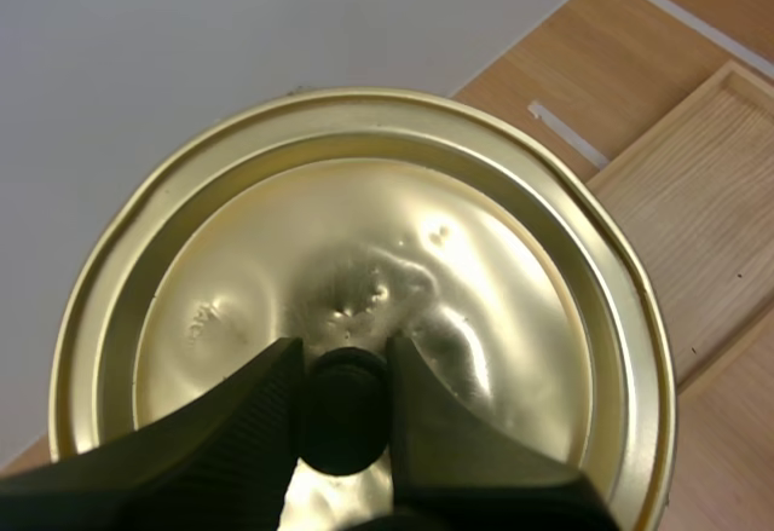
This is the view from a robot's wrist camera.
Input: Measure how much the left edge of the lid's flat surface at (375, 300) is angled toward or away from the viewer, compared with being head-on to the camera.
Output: Away from the viewer by 5 deg.
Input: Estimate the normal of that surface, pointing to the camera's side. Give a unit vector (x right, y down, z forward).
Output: [-0.07, -0.05, -1.00]
